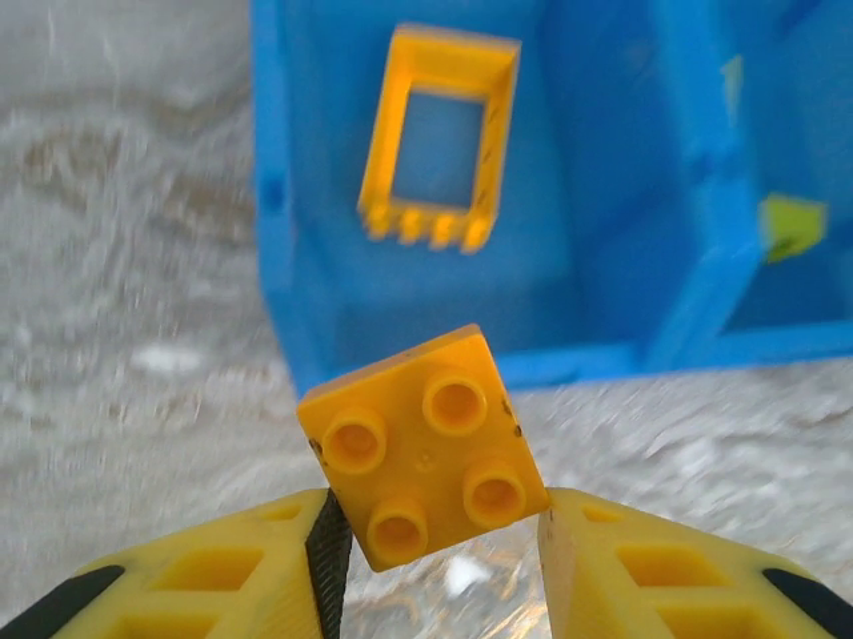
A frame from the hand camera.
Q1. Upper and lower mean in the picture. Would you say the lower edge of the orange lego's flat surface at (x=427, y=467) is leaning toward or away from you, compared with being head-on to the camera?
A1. away

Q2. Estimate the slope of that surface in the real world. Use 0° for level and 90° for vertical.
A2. 17 degrees

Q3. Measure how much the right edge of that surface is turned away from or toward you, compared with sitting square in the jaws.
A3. away by 1 degree

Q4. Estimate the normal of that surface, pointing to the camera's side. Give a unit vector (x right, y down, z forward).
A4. [-0.01, 0.12, -0.99]

